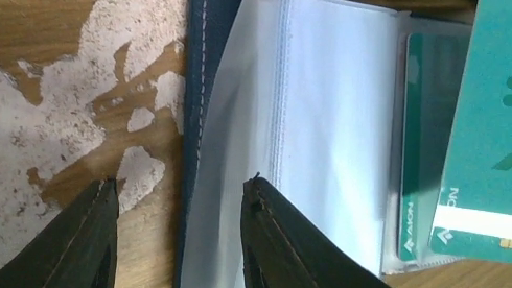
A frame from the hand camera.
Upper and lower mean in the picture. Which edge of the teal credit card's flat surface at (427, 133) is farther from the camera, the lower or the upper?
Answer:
Lower
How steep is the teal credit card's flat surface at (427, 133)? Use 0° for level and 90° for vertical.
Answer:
8°
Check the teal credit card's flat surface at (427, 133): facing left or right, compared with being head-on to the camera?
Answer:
Right
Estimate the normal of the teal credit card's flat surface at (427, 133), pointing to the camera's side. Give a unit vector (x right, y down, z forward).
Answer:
[0.53, 0.19, -0.82]
